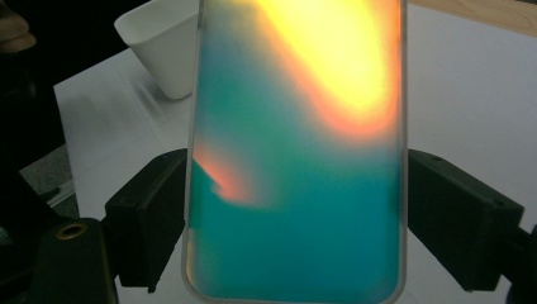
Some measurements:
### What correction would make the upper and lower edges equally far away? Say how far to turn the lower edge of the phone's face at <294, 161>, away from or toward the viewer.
turn it away from the viewer by 2 deg

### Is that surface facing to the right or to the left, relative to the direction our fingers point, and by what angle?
right by 1 deg

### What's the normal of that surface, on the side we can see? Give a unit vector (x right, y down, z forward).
(0.02, -0.08, -1.00)

